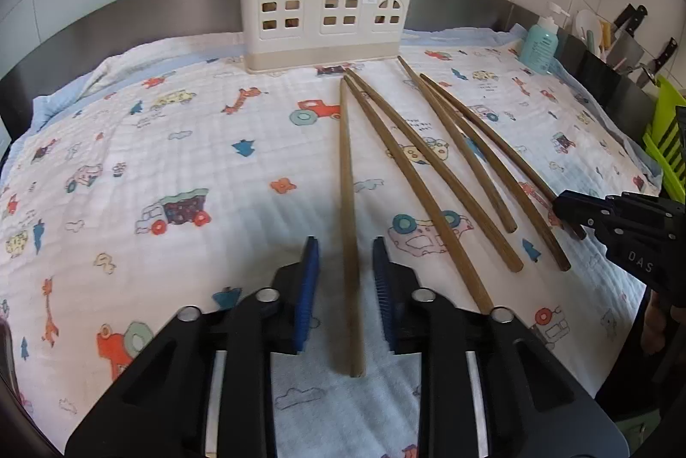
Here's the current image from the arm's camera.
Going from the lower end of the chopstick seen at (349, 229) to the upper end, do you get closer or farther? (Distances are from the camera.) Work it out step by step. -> Ends: upper (342, 79); lower (356, 377)
Axis, lower to upper (right, down, forward): [-0.03, -0.87, 0.49]
Result: farther
